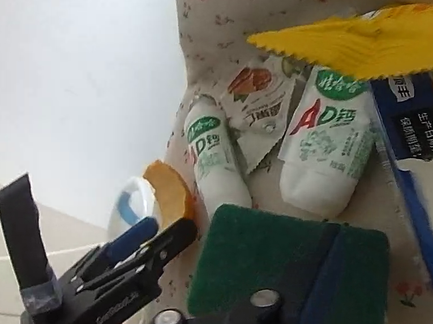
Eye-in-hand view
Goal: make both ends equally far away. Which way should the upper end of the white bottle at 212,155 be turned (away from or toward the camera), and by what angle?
turn it 44 deg toward the camera
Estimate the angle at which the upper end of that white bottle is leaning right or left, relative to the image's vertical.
13 deg left
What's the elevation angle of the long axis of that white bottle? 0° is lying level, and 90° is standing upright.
1 deg
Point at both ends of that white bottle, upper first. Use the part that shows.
200,95 and 228,215
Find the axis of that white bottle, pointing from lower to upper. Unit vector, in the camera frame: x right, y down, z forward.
[-0.19, -0.73, 0.66]
